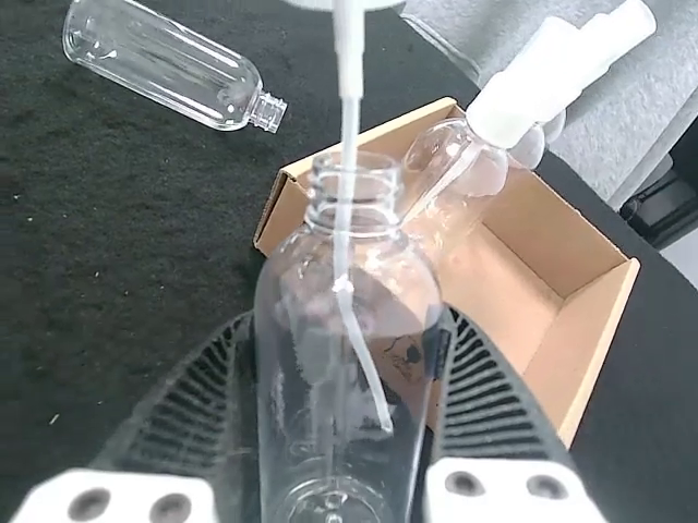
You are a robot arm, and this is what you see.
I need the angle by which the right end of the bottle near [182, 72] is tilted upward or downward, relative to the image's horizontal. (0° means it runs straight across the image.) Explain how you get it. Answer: Ends: right [280, 118]; left [65, 19]
Result: 25° downward
